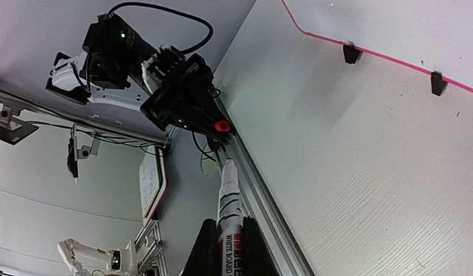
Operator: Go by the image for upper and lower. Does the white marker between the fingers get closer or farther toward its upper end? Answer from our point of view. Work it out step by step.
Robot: Ends: upper (228, 159); lower (232, 275)
Axis, lower to upper (right, down, forward): x=-0.04, y=-0.36, z=0.93
Result: Farther.
